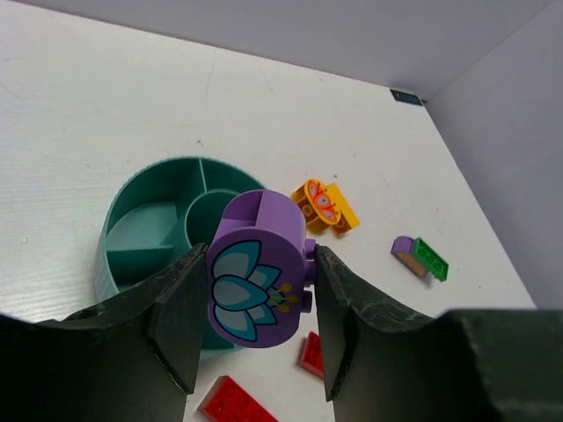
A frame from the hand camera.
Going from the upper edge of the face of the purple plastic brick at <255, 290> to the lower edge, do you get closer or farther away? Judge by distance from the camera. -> Farther away
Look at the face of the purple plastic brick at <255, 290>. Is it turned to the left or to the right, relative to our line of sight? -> To the left
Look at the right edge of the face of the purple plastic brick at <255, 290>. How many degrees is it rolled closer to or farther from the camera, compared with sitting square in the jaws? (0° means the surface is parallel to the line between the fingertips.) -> Closer to the camera by 5 degrees
